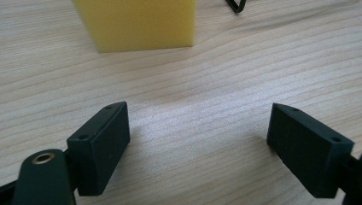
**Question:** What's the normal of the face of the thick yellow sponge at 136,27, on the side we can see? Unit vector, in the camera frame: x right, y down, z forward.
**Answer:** x=0.10, y=0.87, z=-0.49

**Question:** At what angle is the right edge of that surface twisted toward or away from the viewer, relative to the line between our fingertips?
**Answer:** Away by 6 degrees

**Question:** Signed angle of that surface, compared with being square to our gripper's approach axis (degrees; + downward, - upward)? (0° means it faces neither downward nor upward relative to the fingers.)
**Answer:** 43

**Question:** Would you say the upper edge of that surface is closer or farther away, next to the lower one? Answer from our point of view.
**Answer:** Closer

